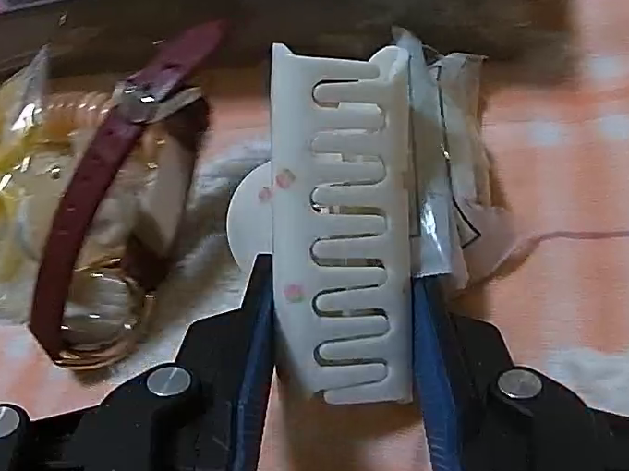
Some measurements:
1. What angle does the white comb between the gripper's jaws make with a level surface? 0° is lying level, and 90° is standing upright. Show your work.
Ends: upper column 340, row 40; lower column 343, row 404
Axis, lower to upper (right, down, forward): (0.00, -1.00, 0.04)
Up: (-0.30, -0.45, -0.84)
Result: 25°
